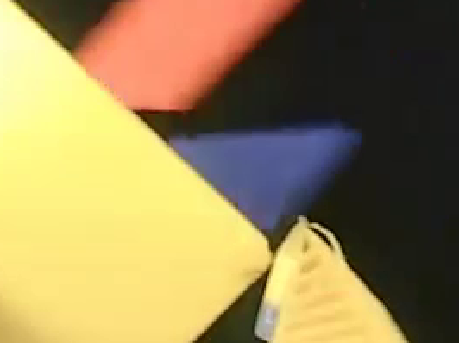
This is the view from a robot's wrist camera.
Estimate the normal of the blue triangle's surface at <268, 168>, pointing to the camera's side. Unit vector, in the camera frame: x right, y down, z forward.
[0.27, 0.04, -0.96]
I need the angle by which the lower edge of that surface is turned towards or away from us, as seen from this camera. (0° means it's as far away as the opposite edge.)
Away by 2°.
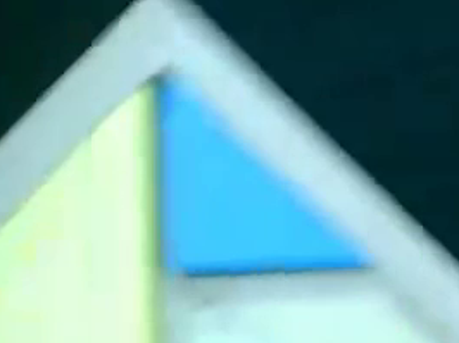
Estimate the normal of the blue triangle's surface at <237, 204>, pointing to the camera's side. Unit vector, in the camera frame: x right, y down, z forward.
[-0.19, -0.20, -0.96]
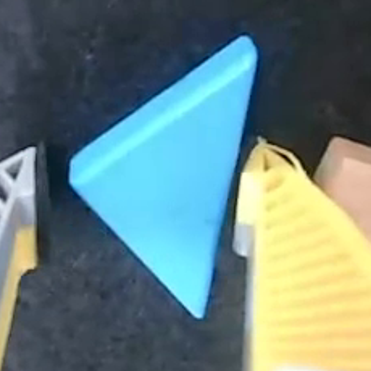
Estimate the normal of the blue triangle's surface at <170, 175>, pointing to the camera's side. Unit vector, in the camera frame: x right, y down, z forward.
[0.07, 0.54, -0.84]
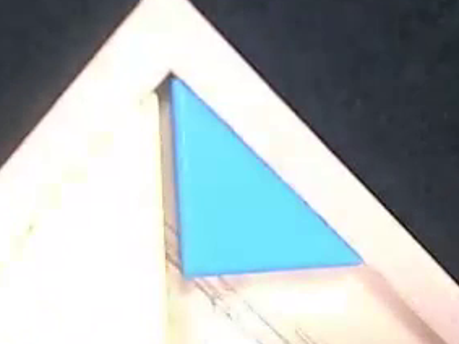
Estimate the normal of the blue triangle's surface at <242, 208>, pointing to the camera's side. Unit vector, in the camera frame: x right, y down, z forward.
[0.16, 0.08, -0.98]
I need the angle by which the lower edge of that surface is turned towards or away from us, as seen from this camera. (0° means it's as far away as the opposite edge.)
Away by 7°.
